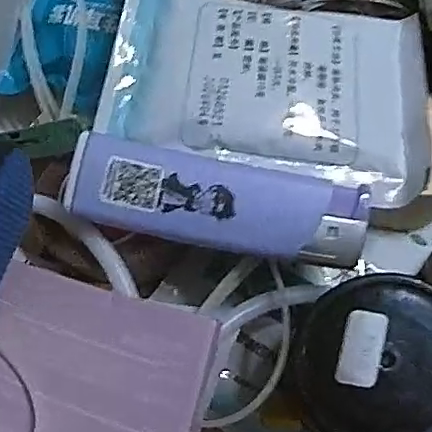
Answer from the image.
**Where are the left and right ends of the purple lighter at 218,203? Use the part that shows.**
69,170 and 368,227

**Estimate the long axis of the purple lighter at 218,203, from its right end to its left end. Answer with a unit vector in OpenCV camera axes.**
[-0.98, -0.19, -0.05]

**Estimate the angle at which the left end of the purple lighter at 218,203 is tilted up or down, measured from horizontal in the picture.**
up by 11 degrees

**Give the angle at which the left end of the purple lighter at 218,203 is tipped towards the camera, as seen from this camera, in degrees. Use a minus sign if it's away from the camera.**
3

